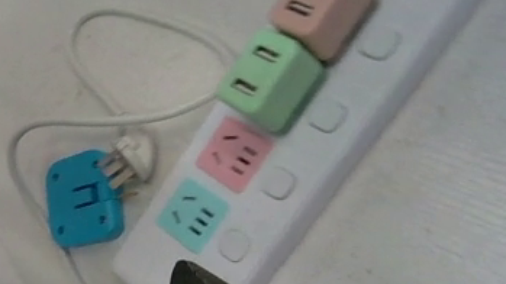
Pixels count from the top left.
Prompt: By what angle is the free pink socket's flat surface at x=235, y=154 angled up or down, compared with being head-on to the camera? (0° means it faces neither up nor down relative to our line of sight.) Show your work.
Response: Normal (right, down, forward): [-0.35, -0.22, -0.91]
Result: 13° up

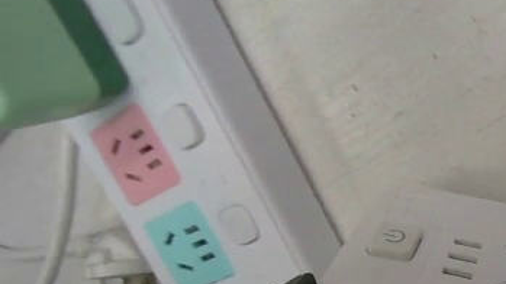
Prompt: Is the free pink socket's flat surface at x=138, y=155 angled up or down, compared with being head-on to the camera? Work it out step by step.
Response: Normal (right, down, forward): [-0.62, 0.25, -0.74]
Result: down

